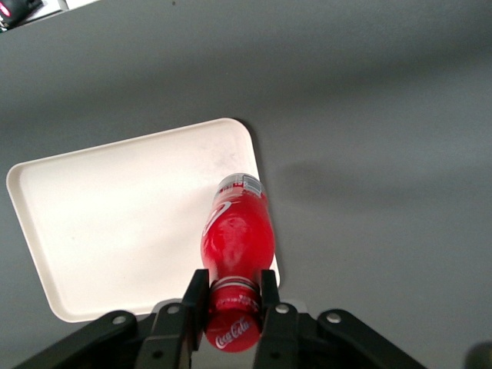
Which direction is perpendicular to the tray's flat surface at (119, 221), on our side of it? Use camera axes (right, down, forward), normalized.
[-0.11, 0.20, -0.97]
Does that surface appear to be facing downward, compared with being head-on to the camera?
Yes.
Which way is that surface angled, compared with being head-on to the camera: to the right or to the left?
To the left.
